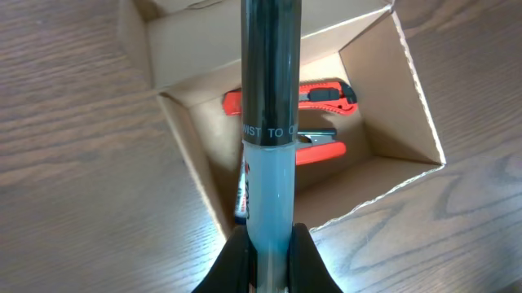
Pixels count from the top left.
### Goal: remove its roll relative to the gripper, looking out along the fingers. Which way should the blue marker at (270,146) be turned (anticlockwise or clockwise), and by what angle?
0 deg

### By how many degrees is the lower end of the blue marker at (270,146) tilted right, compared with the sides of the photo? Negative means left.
-1

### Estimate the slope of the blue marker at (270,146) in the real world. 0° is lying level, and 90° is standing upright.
10 deg

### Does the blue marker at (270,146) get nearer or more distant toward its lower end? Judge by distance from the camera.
more distant

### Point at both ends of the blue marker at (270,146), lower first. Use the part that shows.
(268,292) and (273,0)

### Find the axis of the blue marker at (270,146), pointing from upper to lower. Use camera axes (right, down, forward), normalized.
[-0.01, 0.98, 0.22]

